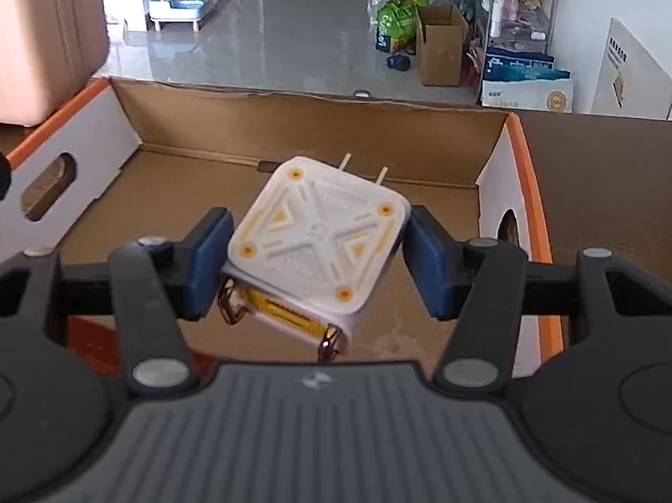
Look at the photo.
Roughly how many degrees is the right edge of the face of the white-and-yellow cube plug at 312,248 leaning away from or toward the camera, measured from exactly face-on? 0 deg
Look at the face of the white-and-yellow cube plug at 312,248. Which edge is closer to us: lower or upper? lower
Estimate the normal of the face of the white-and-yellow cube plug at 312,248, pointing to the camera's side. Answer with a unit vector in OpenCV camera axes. (0.03, -0.46, -0.89)
